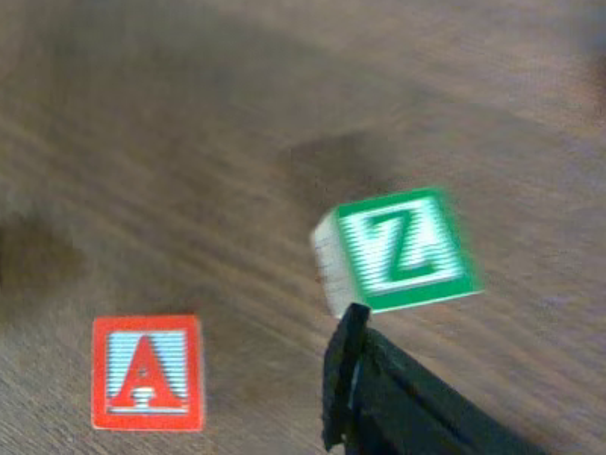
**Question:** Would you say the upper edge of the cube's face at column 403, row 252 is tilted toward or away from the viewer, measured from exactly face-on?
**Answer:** Away.

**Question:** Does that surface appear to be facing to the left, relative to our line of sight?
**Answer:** Nope.

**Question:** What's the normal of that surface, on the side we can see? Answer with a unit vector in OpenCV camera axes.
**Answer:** (0.10, -0.22, -0.97)

